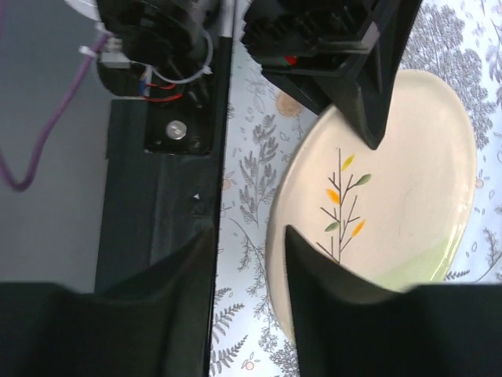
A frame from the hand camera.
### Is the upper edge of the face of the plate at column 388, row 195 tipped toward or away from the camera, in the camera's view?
Toward.

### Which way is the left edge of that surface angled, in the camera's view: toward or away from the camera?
Toward.

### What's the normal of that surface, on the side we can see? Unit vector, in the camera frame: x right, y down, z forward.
[0.43, 0.22, -0.87]

